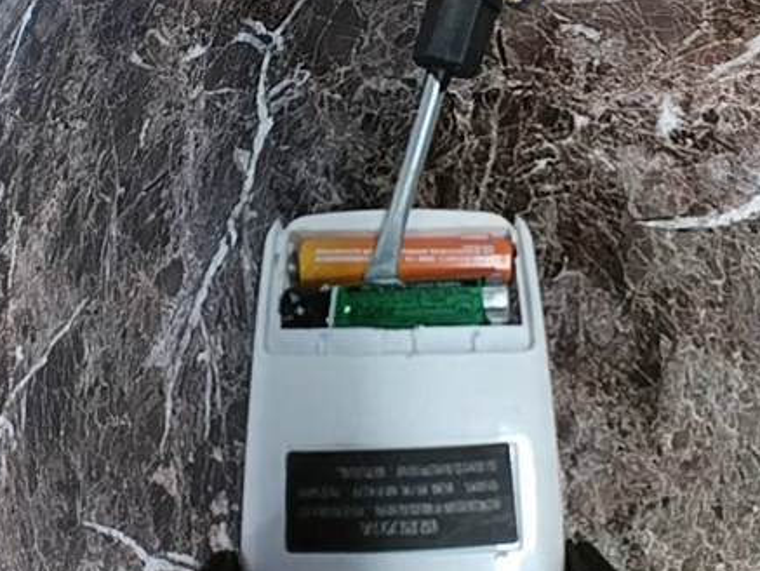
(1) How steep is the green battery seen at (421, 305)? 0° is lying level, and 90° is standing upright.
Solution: 20 degrees.
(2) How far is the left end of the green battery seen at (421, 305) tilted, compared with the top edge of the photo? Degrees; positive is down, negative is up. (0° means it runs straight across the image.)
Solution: 2
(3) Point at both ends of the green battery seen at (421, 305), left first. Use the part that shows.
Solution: (332, 308) and (510, 302)
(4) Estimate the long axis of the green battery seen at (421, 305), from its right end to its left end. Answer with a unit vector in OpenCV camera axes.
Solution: x=-1.00, y=0.03, z=0.03
